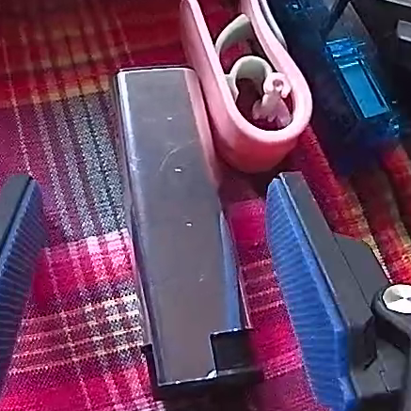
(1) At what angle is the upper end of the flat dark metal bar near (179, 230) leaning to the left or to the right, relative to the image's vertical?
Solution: left by 9 deg
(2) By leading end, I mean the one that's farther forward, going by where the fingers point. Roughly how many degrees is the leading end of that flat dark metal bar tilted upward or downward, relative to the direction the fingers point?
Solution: up by 38 deg
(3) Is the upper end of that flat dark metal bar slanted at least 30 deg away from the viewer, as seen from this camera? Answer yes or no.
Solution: no
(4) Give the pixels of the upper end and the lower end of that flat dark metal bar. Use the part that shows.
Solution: (154, 64) and (205, 393)
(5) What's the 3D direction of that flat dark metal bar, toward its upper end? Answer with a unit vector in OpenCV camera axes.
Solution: (-0.17, -0.93, 0.33)
